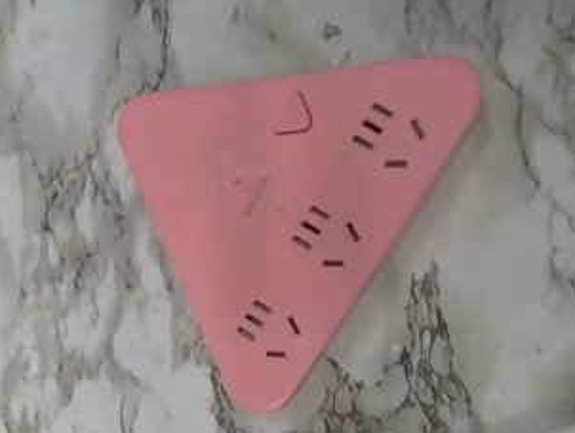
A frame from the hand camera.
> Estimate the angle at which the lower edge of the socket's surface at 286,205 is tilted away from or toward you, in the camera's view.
2 degrees away from me.
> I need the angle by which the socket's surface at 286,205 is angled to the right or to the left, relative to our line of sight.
9 degrees to the left.
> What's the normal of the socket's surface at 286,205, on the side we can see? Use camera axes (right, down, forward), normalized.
[-0.15, 0.05, -0.99]
